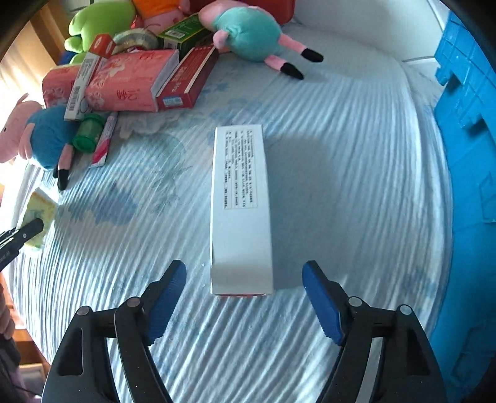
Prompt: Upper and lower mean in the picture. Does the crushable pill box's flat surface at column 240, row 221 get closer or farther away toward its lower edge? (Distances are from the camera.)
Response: Closer.

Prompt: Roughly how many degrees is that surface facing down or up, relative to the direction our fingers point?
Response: 33° up.

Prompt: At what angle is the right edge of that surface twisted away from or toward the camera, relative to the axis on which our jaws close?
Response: 3° toward.

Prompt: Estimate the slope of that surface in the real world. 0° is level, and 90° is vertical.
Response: 1°.

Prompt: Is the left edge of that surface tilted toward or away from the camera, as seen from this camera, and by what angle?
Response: 4° away.

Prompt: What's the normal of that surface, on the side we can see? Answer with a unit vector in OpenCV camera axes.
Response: (-0.04, -0.35, -0.93)

